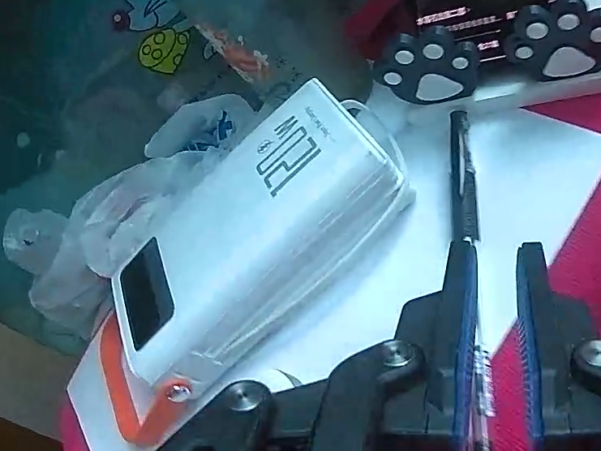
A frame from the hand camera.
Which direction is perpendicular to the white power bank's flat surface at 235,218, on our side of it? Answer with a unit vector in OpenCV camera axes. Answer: [-0.57, -0.42, -0.71]
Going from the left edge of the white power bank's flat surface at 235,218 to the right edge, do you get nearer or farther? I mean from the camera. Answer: nearer
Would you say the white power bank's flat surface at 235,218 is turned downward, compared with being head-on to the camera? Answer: no
